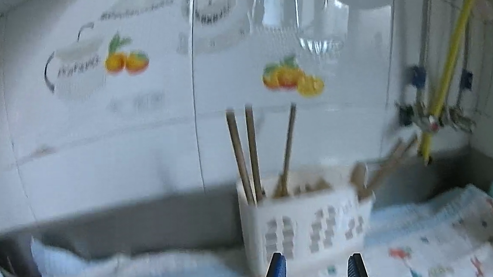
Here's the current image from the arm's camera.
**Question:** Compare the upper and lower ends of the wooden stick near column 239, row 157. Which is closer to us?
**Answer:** The upper end

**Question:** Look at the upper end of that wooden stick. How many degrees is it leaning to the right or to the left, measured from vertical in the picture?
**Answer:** 13° to the left

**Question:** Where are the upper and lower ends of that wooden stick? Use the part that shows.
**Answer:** column 229, row 110 and column 251, row 205

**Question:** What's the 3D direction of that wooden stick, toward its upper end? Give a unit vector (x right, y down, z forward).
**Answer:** (-0.19, -0.89, -0.41)

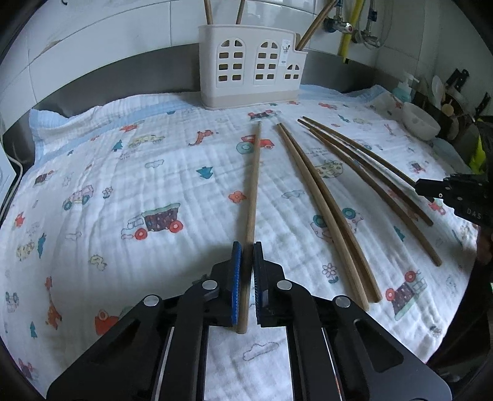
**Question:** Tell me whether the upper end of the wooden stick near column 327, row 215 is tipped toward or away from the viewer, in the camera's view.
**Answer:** Away from the viewer

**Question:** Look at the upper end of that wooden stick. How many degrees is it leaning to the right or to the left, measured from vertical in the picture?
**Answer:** 25° to the left

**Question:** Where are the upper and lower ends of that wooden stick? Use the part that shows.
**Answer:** column 277, row 124 and column 365, row 311

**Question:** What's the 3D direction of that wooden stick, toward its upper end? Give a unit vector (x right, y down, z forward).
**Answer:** (-0.17, -0.77, 0.62)

